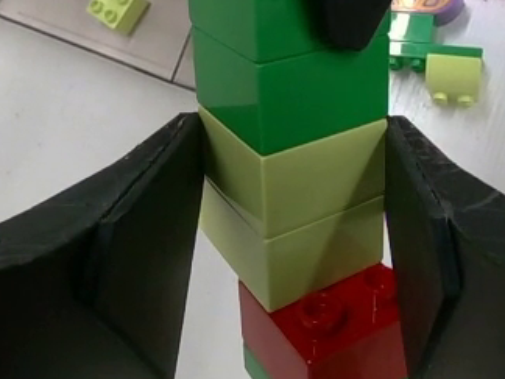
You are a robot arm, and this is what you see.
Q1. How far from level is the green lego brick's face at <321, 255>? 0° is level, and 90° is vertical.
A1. 54°

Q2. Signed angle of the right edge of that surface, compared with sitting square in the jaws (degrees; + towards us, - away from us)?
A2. -31

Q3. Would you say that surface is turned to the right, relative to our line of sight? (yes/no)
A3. yes

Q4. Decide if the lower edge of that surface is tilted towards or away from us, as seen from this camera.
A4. away from us

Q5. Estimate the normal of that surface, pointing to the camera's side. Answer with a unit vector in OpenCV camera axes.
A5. (0.43, 0.42, -0.80)

